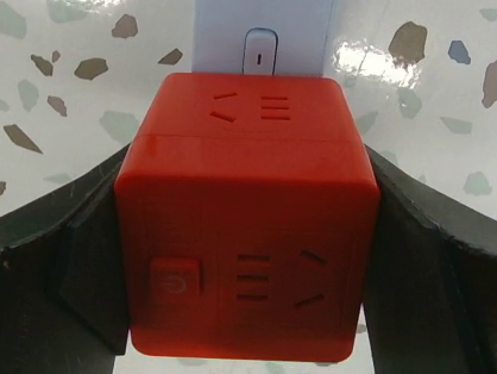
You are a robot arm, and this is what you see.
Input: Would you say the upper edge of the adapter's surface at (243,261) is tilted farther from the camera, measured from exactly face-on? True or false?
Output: False
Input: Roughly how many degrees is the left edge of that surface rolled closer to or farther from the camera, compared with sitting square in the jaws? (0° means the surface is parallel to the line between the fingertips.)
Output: 0 degrees
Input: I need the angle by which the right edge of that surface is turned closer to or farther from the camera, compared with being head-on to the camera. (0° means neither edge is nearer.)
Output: 2 degrees closer
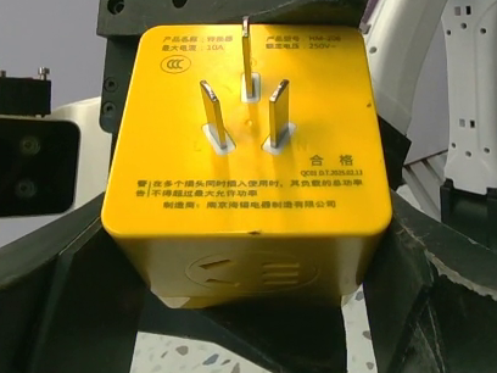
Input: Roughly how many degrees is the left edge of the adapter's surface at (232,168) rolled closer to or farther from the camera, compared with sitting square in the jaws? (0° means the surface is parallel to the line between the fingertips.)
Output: 1 degree farther
